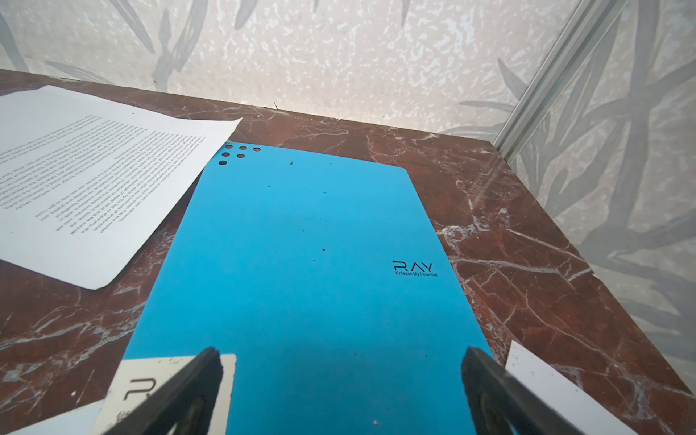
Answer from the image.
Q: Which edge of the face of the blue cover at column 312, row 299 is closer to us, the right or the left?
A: Left.
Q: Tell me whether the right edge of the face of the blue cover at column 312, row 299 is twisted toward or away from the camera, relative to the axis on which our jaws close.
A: Away.
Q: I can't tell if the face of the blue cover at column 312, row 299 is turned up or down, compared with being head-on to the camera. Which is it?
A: Up.
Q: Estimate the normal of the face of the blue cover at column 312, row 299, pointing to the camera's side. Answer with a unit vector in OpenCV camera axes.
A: (0.24, -0.70, -0.68)
